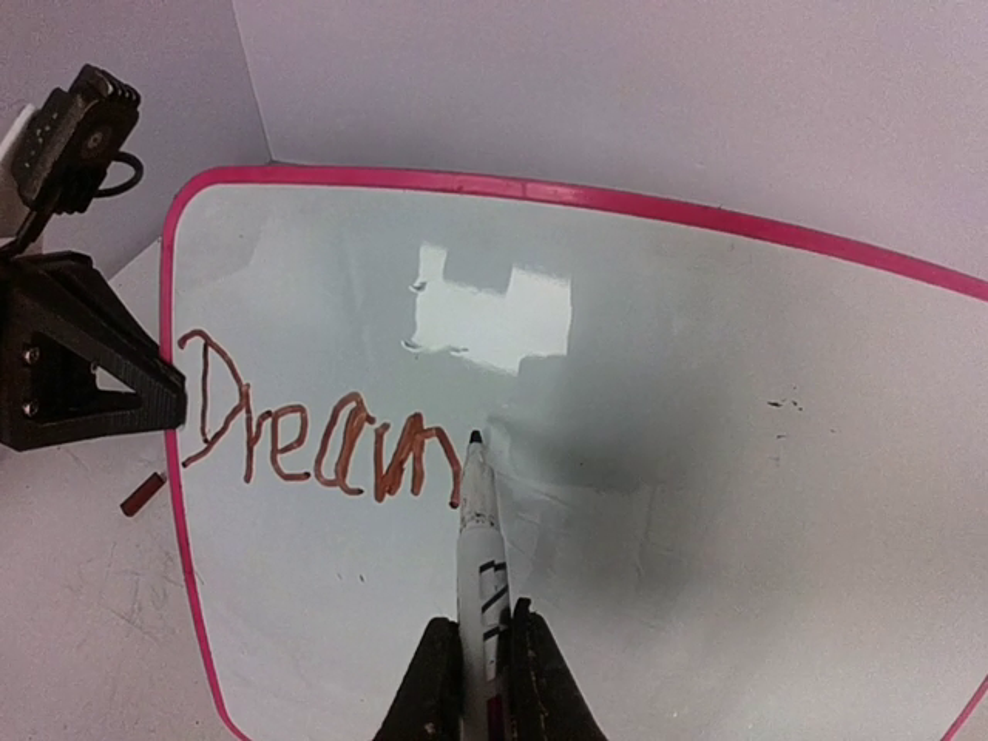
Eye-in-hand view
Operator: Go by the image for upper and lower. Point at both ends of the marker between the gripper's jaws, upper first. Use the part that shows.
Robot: column 481, row 431 and column 483, row 740
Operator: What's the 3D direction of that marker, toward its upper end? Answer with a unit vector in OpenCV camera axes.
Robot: x=-0.02, y=-0.48, z=0.87
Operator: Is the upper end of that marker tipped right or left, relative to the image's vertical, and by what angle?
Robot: 0°
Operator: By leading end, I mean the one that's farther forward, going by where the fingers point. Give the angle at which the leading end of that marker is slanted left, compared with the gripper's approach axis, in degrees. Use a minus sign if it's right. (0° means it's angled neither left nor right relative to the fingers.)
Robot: 0
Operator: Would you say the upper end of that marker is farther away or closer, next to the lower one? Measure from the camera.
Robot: Farther away
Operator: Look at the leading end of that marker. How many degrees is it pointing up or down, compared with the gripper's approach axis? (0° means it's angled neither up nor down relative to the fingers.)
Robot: Up by 3°
